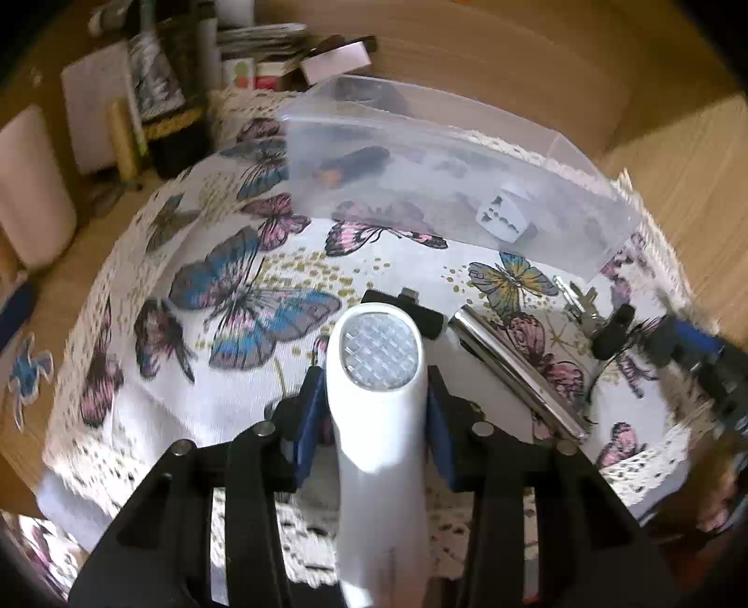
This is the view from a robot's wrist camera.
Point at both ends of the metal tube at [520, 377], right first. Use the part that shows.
[584, 441] and [453, 315]
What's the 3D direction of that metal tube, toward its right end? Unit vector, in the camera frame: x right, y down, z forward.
x=0.68, y=0.65, z=-0.34
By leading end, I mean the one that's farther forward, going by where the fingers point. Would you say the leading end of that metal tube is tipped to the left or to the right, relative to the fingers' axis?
left
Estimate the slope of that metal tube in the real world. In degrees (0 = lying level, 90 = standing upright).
0 degrees
